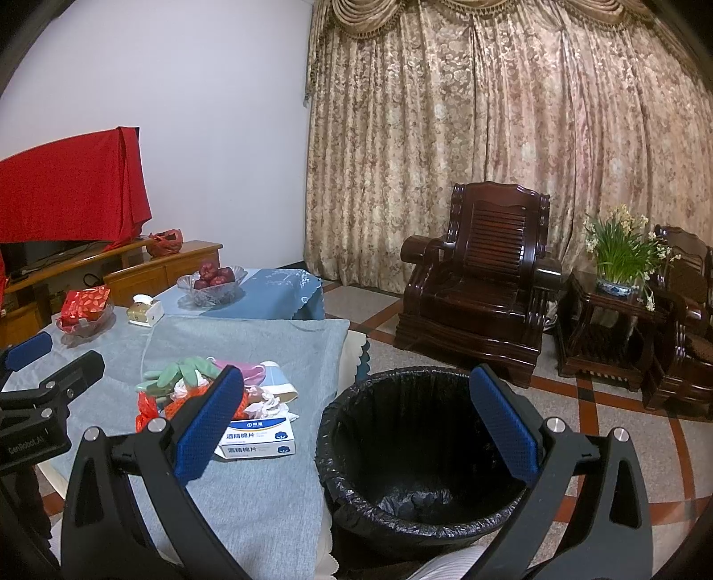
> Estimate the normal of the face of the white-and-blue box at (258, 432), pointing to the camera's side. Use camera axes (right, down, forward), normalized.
x=0.04, y=-0.97, z=-0.25
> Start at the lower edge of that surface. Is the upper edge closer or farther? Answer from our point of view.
farther
